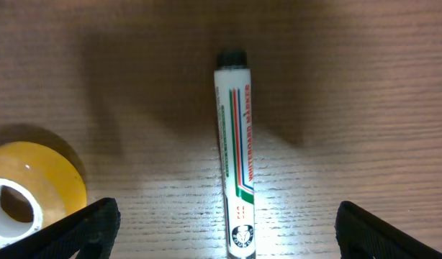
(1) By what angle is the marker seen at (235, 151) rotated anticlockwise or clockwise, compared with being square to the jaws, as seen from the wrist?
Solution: 4° anticlockwise
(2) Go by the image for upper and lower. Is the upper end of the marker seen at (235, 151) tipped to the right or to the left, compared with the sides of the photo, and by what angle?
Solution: 3° to the left
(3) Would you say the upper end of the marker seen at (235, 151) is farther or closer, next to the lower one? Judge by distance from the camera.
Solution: closer
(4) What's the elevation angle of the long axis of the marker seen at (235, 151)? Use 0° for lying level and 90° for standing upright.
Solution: 0°
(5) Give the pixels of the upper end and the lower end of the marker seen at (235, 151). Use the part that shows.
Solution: (230, 50) and (241, 258)
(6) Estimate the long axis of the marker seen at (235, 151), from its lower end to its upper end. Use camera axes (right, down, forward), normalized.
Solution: x=-0.06, y=-0.97, z=-0.22
